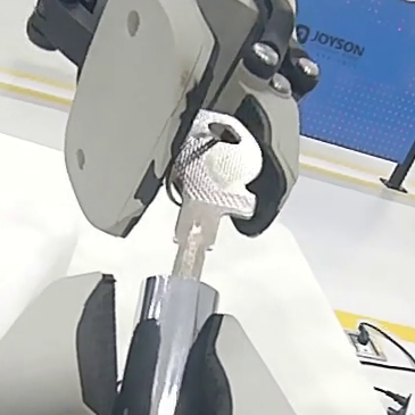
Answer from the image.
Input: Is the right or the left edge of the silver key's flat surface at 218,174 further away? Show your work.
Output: Normal (right, down, forward): x=0.38, y=-0.44, z=-0.81
Result: right
